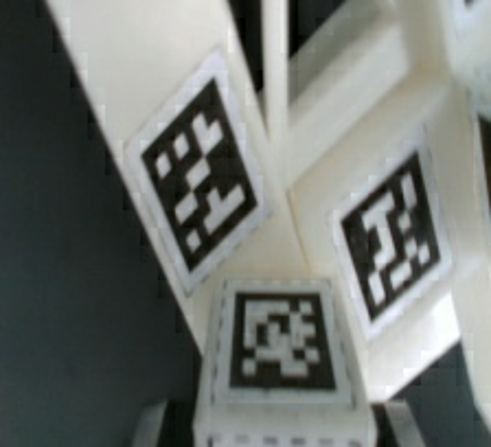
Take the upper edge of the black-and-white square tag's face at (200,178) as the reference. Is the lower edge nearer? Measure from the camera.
no
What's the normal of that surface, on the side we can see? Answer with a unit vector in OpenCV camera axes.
x=0.05, y=0.37, z=-0.93
